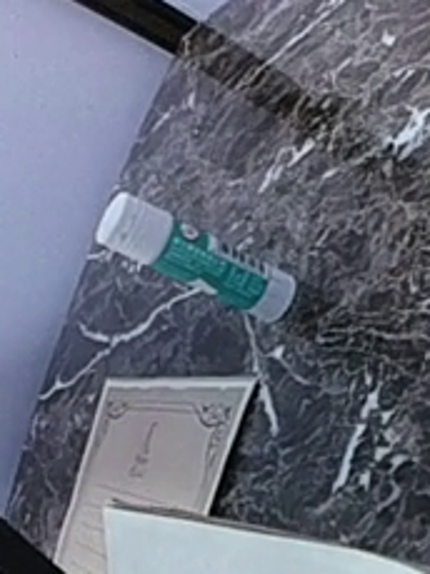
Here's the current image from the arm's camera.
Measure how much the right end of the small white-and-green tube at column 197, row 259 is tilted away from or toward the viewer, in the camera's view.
21 degrees away
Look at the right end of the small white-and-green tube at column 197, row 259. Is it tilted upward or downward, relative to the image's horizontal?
Down
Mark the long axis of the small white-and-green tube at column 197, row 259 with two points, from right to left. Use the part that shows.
column 290, row 305 and column 104, row 214
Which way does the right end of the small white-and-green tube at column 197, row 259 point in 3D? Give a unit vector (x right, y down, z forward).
x=0.82, y=0.41, z=0.39
